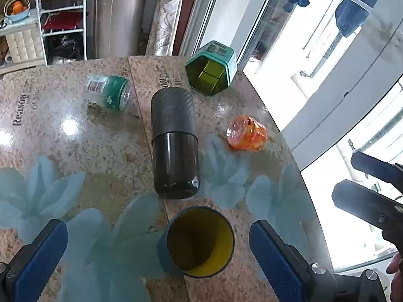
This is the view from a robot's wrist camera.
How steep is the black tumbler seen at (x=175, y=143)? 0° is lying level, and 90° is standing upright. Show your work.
Ends: upper (x=170, y=87); lower (x=180, y=198)
Axis, lower to upper (right, down, forward): (-0.12, -0.92, 0.38)
Up: (0.32, -0.52, -0.79)
Result: 7°.
